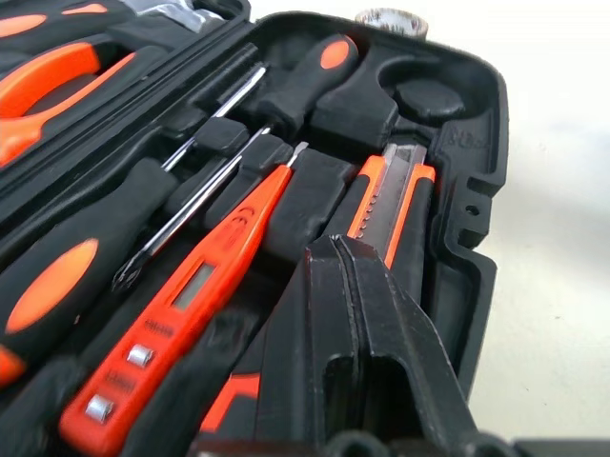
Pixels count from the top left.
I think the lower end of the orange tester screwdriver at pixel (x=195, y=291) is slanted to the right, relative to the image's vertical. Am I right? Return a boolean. false
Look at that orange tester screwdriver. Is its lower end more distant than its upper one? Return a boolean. false
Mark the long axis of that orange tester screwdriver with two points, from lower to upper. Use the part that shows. (x=74, y=448) and (x=290, y=167)
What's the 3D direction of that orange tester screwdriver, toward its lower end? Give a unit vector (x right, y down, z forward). (-0.44, 0.69, -0.58)
